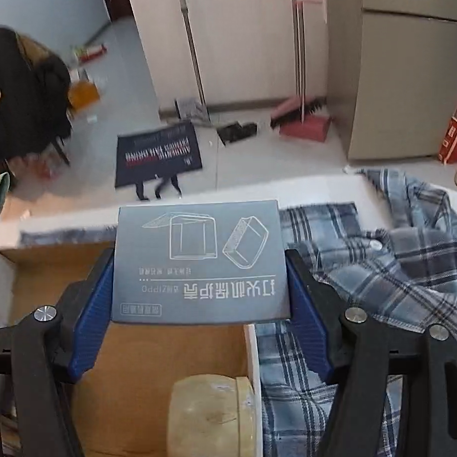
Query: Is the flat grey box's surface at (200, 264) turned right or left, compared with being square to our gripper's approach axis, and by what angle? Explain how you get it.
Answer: Normal (right, down, forward): [0.06, -0.35, -0.93]
Fingers: [-0.10, -0.42, 0.90]
Result: 3° left
